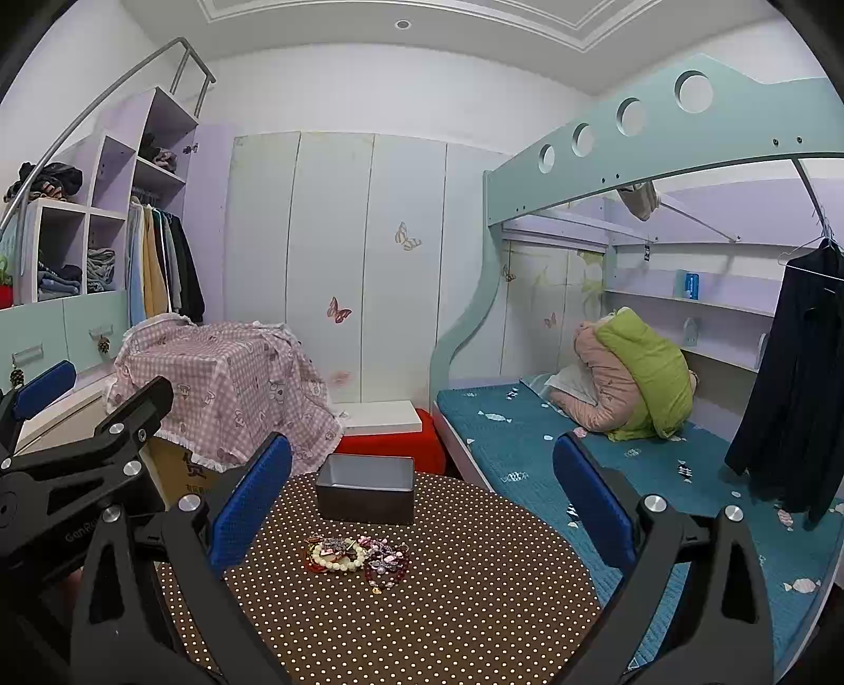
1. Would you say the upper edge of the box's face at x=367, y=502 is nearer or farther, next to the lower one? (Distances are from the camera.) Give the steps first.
Normal (right, down, forward): x=0.02, y=0.19, z=-0.98
Result: Nearer
